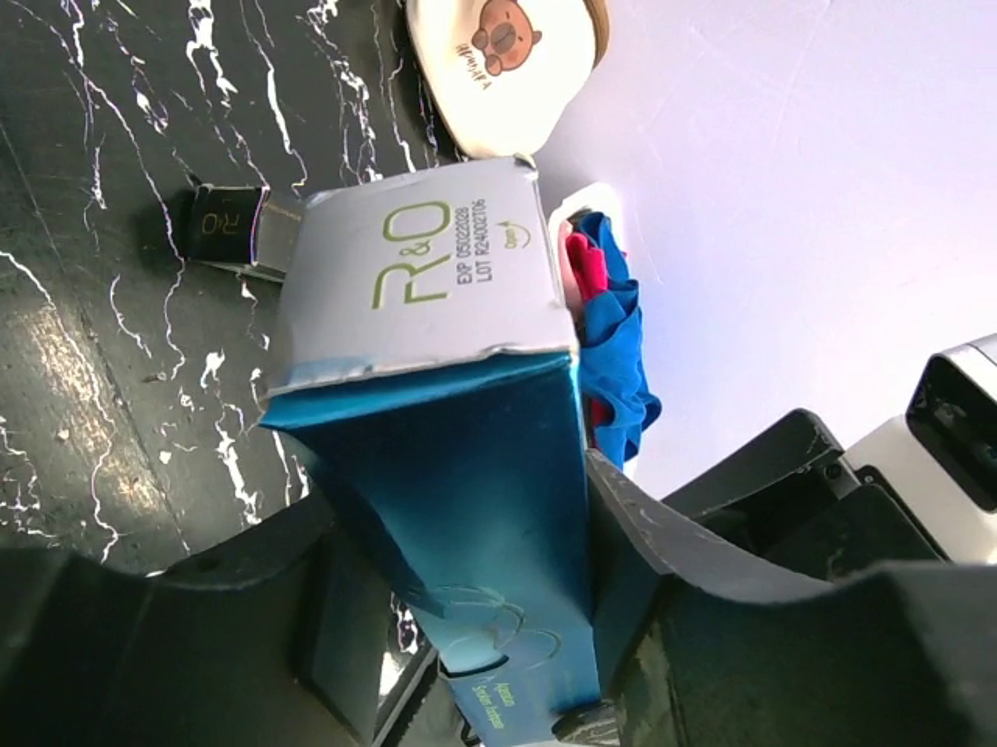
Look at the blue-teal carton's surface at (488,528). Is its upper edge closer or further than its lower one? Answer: Closer
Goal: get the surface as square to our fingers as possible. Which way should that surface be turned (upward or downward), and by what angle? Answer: Turn it down by 5 deg
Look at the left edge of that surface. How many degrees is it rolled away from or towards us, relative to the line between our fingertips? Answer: Towards by 8 deg
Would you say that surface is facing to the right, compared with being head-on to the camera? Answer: Yes
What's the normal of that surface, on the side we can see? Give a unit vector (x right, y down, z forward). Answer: x=0.13, y=0.68, z=-0.72
